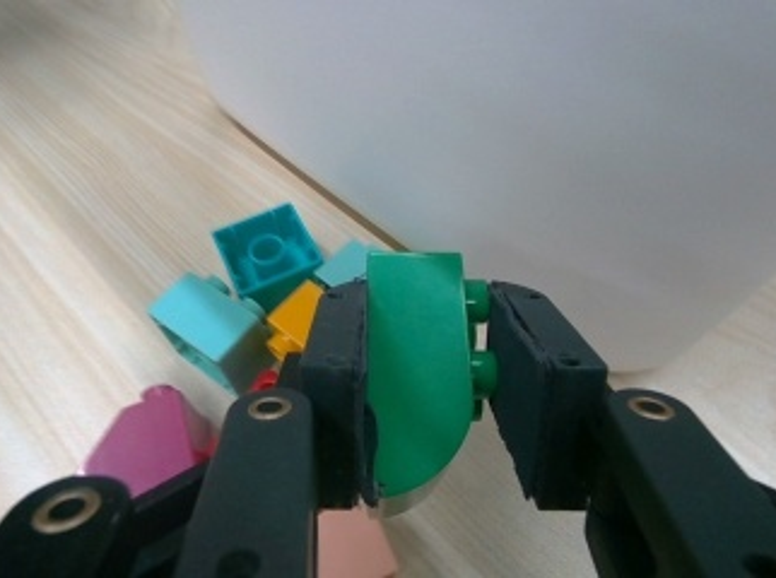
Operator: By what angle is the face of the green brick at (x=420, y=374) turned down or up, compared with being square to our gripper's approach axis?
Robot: up by 38 degrees
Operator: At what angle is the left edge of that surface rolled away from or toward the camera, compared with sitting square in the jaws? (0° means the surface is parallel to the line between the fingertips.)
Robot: away by 1 degree
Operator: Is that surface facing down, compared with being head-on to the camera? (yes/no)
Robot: no
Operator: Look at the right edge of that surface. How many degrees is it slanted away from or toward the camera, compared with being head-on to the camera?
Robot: away by 4 degrees
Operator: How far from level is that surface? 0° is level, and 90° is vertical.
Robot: 13 degrees
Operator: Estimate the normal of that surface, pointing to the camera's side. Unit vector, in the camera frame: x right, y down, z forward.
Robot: x=0.01, y=-0.34, z=-0.94
